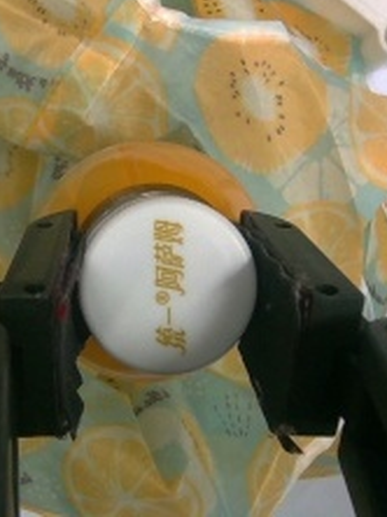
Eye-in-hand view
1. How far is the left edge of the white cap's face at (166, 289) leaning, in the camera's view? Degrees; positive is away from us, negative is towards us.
-5
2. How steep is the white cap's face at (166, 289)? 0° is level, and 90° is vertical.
0 degrees
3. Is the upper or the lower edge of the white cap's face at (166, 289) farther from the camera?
Lower
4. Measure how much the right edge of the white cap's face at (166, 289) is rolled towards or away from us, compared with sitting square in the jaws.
Towards by 1 degree
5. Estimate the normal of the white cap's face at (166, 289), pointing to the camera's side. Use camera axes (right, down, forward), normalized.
x=0.14, y=0.09, z=-0.99
